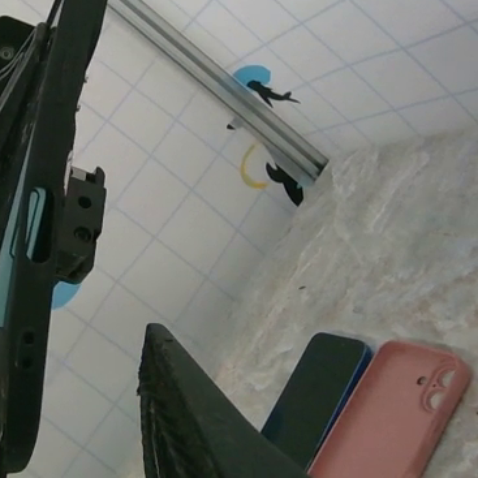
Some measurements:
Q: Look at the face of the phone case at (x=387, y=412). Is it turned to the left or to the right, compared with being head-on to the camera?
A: Left
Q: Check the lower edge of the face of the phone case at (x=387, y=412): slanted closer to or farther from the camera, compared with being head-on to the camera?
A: Closer
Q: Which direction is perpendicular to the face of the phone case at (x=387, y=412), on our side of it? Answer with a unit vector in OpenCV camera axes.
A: (-0.70, -0.60, -0.39)
